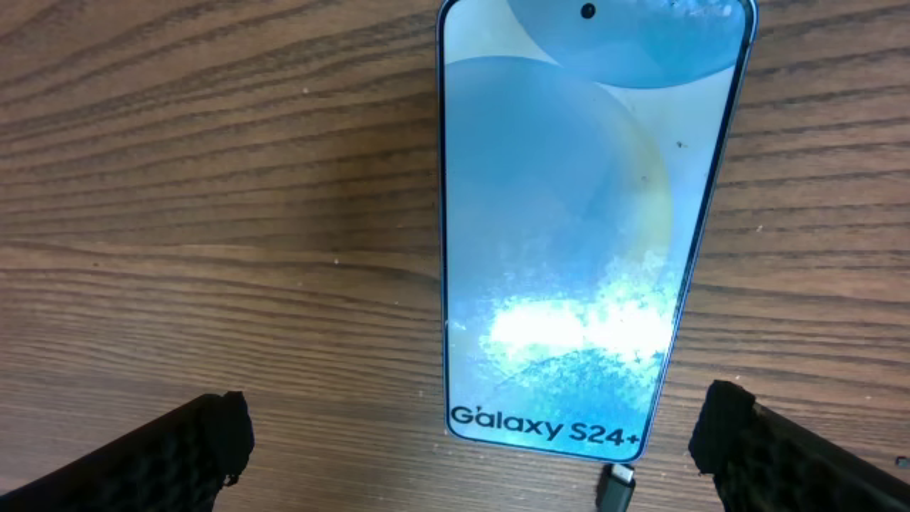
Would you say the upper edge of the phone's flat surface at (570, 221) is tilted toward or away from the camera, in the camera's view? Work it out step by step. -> Normal (right, down, forward): [-0.19, 0.45, -0.87]
Result: Toward the camera
